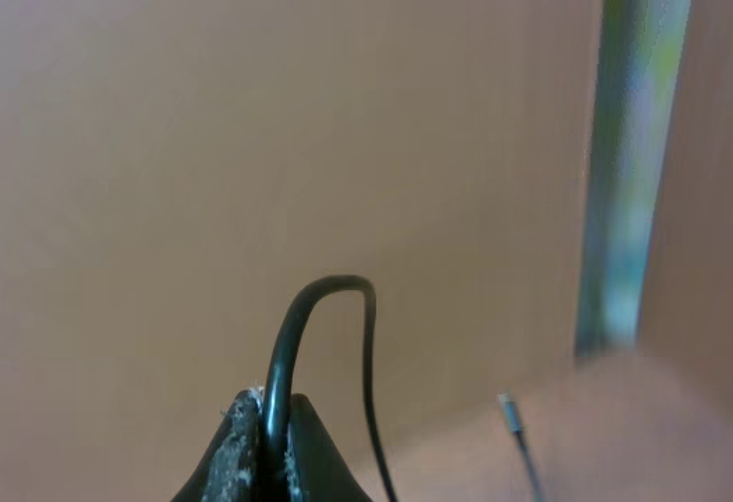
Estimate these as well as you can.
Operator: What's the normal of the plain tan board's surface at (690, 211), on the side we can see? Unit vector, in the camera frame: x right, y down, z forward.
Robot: x=-0.89, y=0.42, z=-0.15
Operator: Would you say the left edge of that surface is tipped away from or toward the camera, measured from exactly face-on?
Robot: away
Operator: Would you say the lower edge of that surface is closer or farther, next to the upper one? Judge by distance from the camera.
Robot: farther
